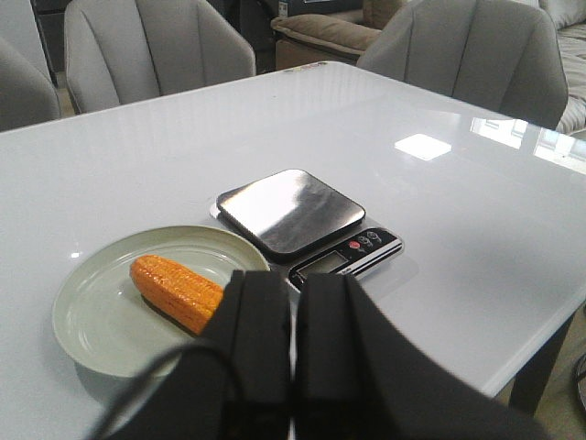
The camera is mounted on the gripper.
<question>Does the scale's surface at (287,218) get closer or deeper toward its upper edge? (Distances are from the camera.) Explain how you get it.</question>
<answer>Normal (right, down, forward): [0.04, -0.81, -0.58]
Result: deeper</answer>
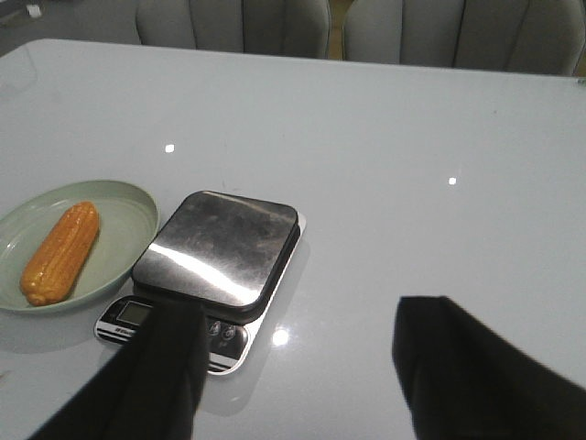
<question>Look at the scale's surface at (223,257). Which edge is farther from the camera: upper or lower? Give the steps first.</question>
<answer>Normal (right, down, forward): [-0.07, -0.72, -0.69]
Result: upper</answer>
